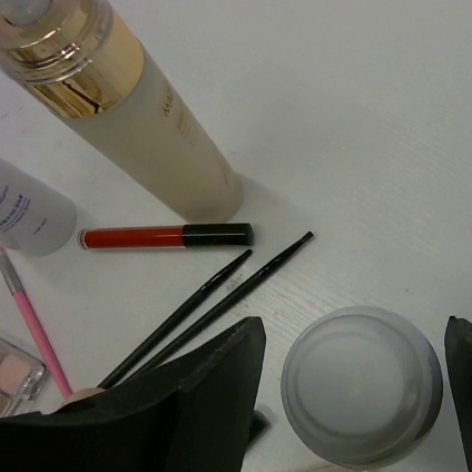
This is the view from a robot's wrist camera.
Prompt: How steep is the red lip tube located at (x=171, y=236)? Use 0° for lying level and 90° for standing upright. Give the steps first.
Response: Ends: right (x=252, y=233); left (x=78, y=240)
Axis, left to right (right, down, forward): (0.93, -0.05, -0.35)
Up: (-0.33, -0.34, -0.88)
Result: 1°.

